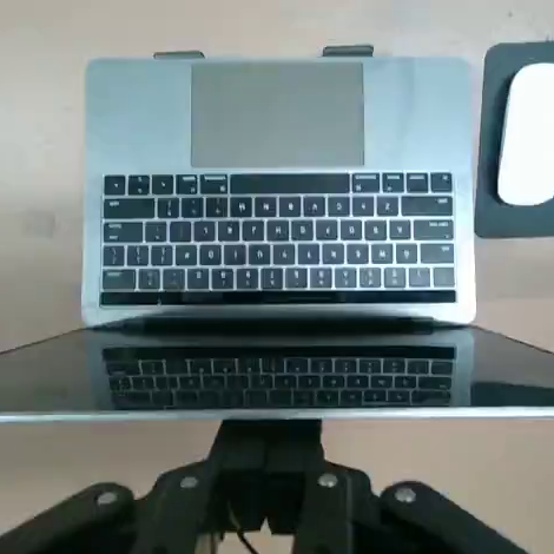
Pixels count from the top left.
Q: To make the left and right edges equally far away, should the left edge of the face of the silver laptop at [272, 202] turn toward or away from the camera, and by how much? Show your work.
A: Normal (right, down, forward): x=-0.07, y=-0.04, z=-1.00
Result: turn it toward the camera by 5 degrees
